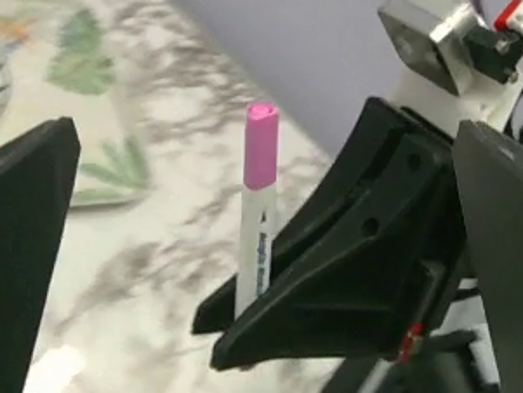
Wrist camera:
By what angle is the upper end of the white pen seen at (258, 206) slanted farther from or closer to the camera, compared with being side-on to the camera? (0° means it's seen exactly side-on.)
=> 38 degrees closer.
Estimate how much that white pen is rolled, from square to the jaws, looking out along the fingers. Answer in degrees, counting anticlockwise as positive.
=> -6
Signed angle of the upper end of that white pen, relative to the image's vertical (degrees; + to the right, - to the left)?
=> 4
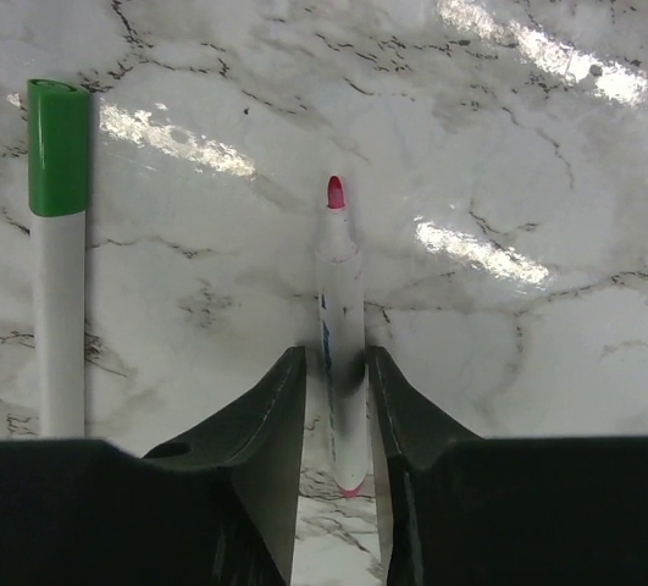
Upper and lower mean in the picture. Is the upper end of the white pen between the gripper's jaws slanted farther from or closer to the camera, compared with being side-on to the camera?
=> Closer.
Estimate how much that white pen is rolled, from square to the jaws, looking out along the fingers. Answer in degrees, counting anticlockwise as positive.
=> 2
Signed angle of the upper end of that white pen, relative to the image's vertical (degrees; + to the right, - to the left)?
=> -3
